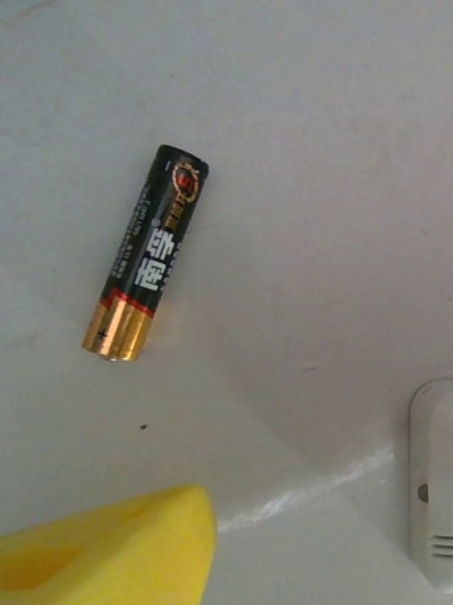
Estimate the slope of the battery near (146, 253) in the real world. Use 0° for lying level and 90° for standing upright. 1°.
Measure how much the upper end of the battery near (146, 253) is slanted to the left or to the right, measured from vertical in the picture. 20° to the right.
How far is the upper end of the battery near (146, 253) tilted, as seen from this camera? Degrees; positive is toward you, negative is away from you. 0
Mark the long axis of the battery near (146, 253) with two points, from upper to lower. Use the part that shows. (184, 150) and (109, 359)
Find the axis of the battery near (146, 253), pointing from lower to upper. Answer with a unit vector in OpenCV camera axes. x=0.32, y=-0.95, z=-0.05
